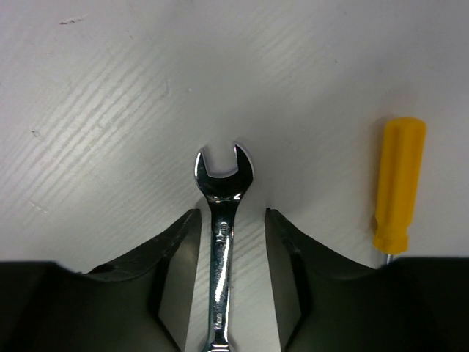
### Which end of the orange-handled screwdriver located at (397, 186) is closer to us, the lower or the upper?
upper

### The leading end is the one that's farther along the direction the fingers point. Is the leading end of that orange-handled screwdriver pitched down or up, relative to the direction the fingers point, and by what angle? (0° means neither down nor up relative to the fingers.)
65 deg up

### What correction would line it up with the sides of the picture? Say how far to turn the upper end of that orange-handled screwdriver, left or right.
turn it 8 deg left

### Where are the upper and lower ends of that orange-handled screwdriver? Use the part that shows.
(407, 117) and (387, 255)

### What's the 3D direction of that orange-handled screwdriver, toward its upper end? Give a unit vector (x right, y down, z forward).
x=-0.10, y=-0.91, z=-0.41

